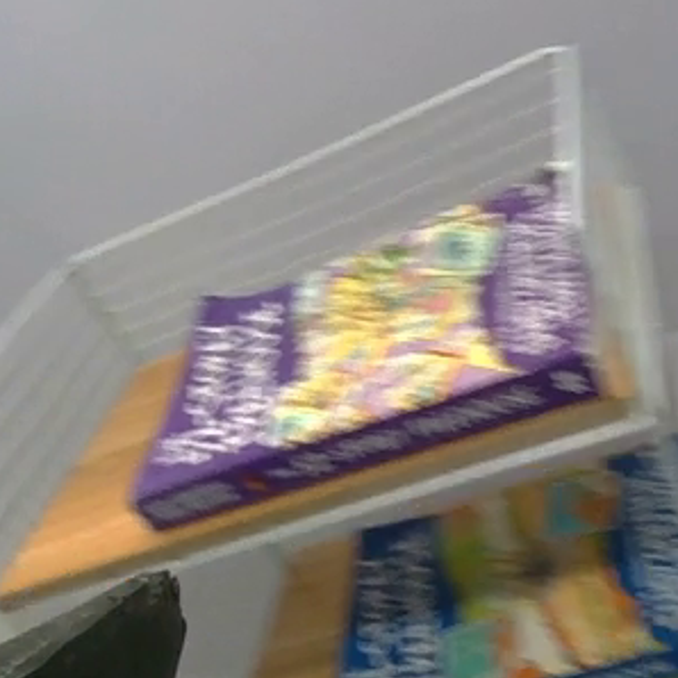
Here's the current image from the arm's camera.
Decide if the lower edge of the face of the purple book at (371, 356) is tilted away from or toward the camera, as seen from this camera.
toward
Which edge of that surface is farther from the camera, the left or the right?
left
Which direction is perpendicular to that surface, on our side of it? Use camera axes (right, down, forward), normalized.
(-0.47, -0.76, -0.44)
